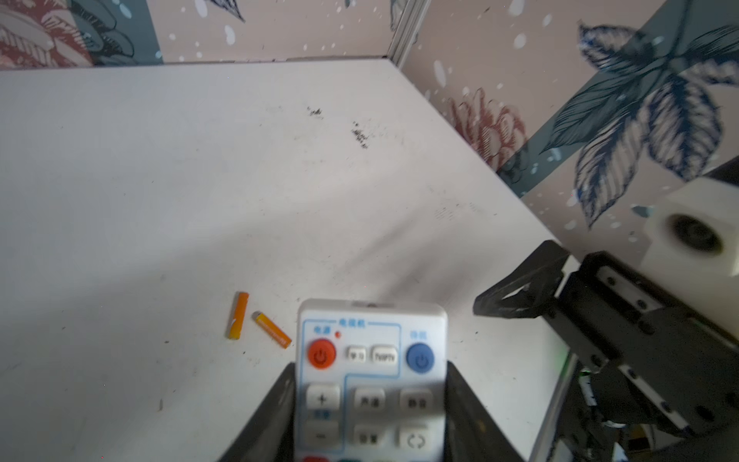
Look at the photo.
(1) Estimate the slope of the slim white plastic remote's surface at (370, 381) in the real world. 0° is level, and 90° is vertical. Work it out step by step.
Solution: Normal (right, down, forward): (0.01, -0.08, -1.00)
Up: (0.37, -0.52, -0.77)
Result: 35 deg
